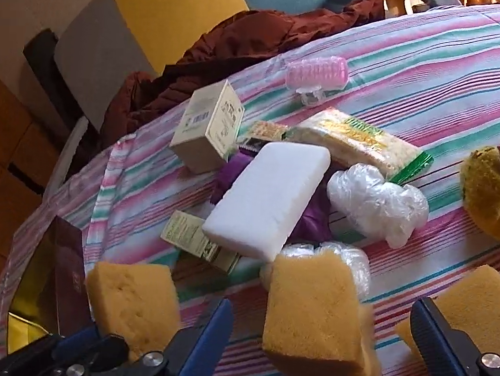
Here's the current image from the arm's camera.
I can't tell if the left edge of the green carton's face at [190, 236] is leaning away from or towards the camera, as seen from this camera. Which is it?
Away.

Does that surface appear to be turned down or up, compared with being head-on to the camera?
Up.

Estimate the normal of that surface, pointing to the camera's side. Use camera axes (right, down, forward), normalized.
[-0.47, -0.58, -0.67]

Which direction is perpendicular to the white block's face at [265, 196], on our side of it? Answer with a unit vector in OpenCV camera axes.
[-0.35, -0.69, -0.63]

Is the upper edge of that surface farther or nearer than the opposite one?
Farther.

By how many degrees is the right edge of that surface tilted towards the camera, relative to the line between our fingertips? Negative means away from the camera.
11

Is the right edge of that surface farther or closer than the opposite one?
Closer.

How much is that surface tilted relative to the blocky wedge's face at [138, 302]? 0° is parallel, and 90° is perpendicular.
57°.

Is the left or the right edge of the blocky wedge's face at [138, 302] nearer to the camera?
Left.

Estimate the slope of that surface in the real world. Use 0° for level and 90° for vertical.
64°.

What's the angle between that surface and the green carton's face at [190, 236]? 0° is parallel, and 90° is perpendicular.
64°.

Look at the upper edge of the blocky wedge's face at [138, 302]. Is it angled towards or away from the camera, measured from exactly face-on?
Away.

